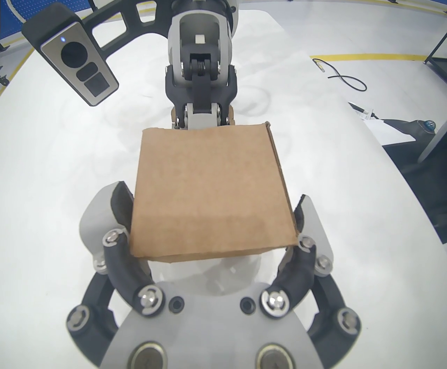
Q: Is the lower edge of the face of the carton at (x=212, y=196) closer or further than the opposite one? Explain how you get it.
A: Normal (right, down, forward): [0.03, -0.48, -0.88]
Result: Closer.
